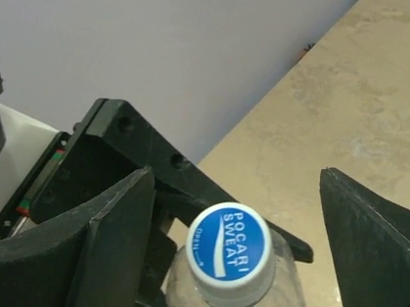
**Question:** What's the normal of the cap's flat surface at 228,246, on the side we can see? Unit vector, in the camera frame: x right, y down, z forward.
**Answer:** (-0.16, -0.45, -0.88)

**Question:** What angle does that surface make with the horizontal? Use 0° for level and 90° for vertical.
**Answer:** 21 degrees

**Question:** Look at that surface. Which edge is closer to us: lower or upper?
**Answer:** lower

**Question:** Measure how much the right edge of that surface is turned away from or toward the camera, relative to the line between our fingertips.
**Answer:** toward by 5 degrees

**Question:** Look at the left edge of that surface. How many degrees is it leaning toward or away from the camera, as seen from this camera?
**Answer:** away by 7 degrees

